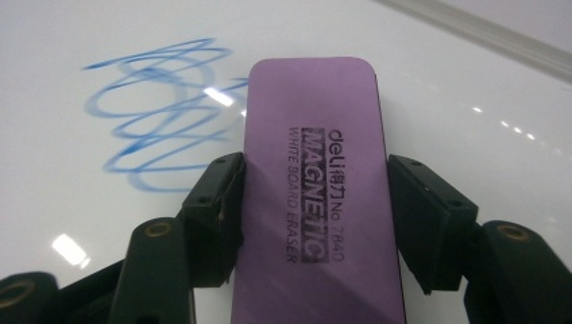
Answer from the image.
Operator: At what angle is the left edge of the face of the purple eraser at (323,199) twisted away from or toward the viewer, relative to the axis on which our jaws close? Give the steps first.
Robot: Normal (right, down, forward): x=-0.04, y=-0.33, z=-0.94
Line between the fingertips: x=1.00, y=0.01, z=0.01
Result: away by 3 degrees
